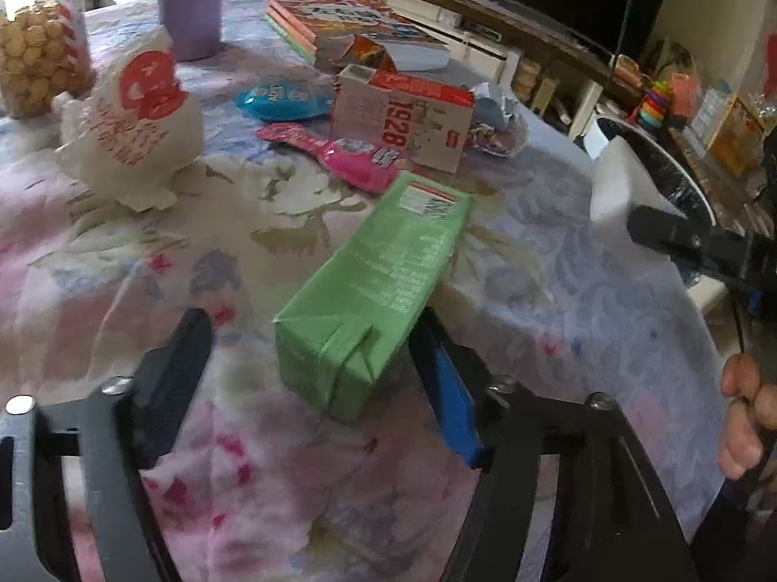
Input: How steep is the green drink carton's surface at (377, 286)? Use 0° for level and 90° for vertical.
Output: 8 degrees
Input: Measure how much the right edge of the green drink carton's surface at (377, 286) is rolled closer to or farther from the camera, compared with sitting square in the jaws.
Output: 2 degrees closer to the camera
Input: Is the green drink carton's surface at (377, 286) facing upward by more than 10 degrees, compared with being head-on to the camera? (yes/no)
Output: yes
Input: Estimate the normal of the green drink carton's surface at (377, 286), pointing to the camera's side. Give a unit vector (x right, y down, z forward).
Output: [0.14, -0.55, -0.82]
